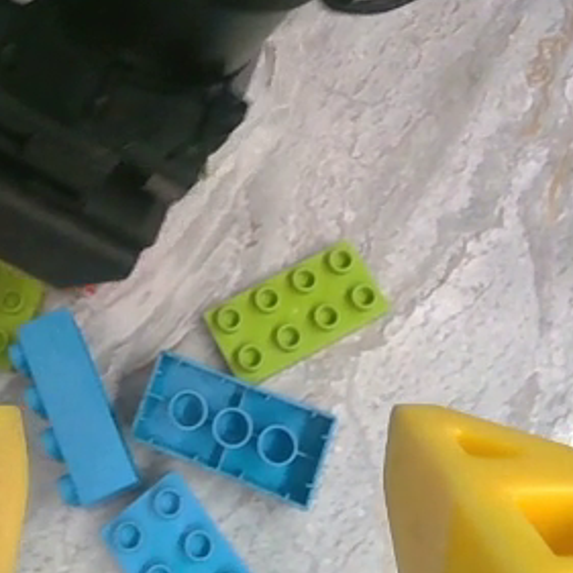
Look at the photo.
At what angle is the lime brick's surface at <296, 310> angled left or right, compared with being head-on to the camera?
5° right
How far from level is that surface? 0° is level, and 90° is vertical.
0°
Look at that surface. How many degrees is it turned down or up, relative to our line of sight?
15° up
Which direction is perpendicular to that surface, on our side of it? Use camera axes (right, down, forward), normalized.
x=0.07, y=-0.29, z=-0.95
